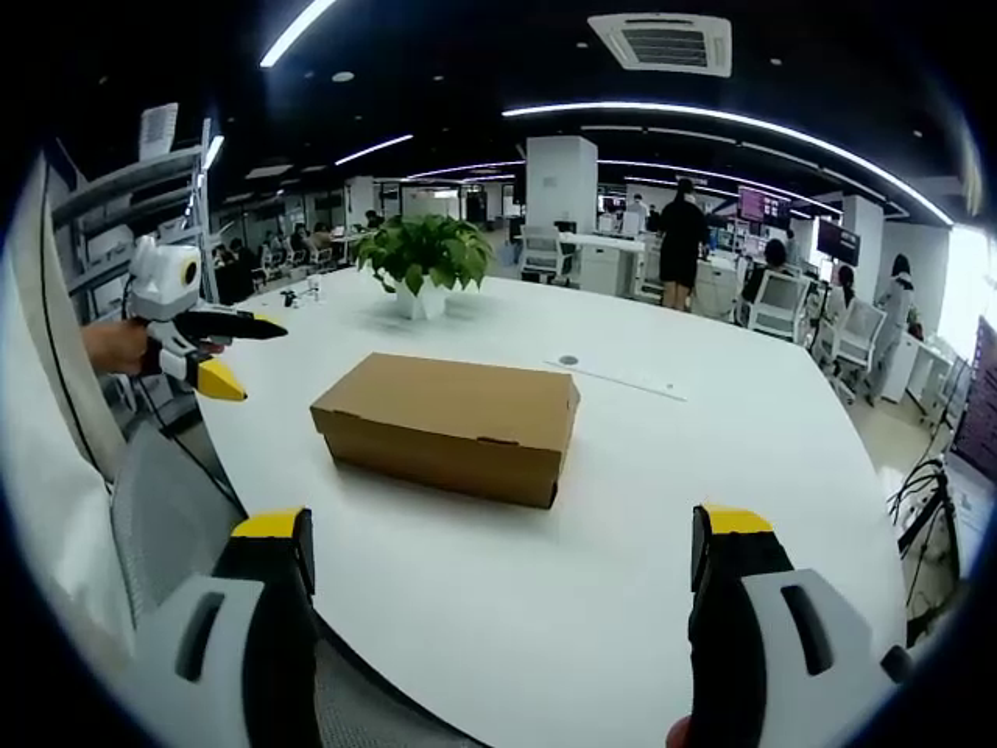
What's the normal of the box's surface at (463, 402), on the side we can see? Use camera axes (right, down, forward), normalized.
(-0.01, -0.87, -0.49)
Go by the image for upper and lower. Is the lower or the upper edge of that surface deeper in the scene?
Upper.
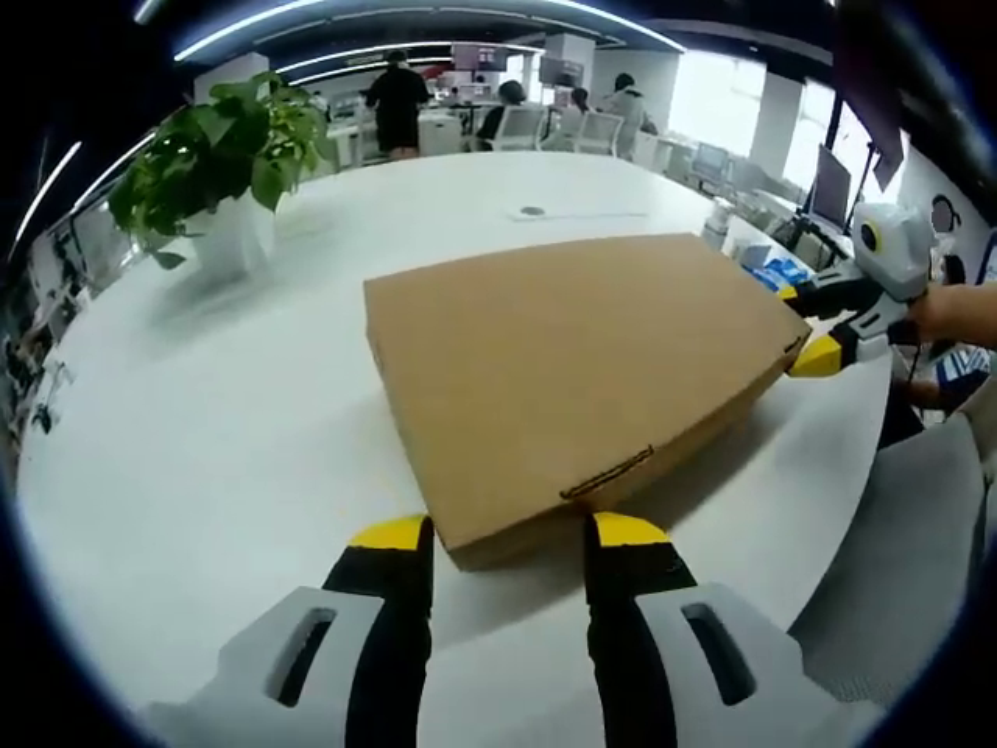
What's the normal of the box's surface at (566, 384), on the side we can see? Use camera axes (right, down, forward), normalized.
(0.03, -0.66, -0.75)
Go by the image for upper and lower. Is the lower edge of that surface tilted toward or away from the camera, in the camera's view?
Toward.
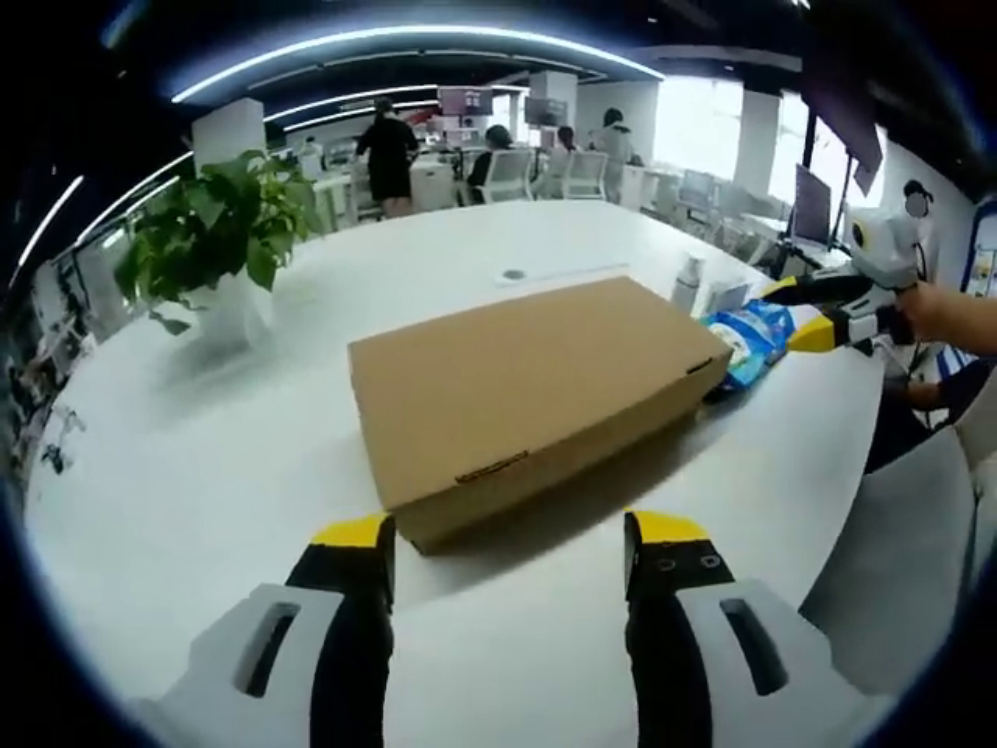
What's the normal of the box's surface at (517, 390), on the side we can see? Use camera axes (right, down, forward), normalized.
(-0.02, -0.75, -0.66)
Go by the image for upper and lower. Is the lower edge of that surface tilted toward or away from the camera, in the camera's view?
Toward.
